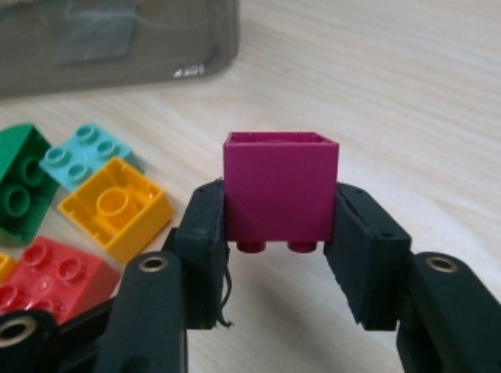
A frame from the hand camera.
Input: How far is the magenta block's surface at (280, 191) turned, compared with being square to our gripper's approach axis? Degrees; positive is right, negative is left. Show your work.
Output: Normal (right, down, forward): x=-0.01, y=0.22, z=-0.97
Fingers: x=-0.01, y=-0.30, z=0.96
Result: -1
